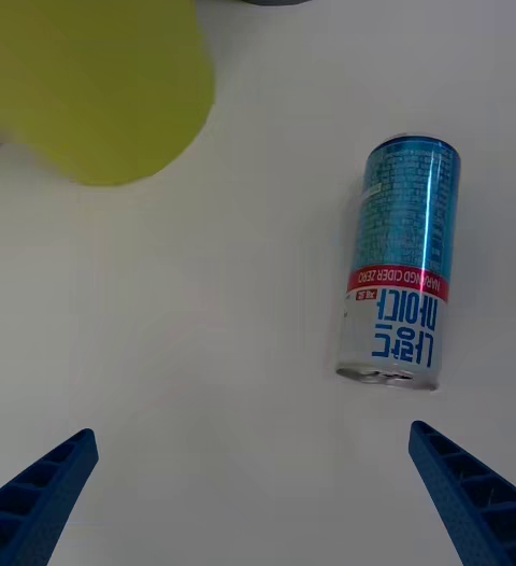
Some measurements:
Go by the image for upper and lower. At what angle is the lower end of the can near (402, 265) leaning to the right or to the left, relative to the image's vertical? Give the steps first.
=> Ends: lower (387, 385); upper (417, 134)
Result: 7° to the left
